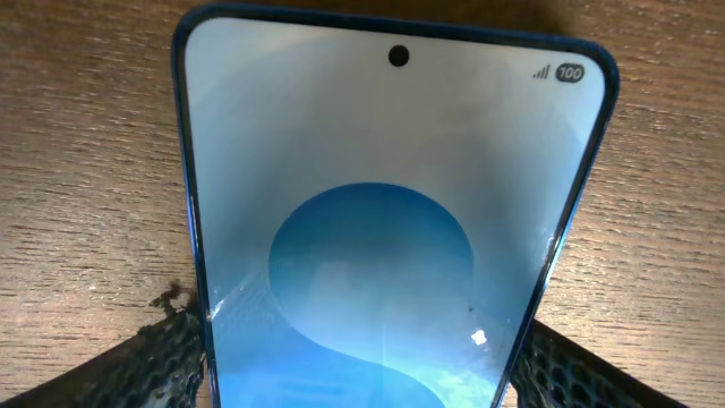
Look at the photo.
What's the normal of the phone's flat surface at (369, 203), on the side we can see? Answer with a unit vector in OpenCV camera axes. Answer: x=-0.02, y=0.43, z=-0.90
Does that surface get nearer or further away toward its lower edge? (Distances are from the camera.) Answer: further away
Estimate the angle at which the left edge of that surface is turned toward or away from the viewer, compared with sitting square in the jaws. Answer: 1° away
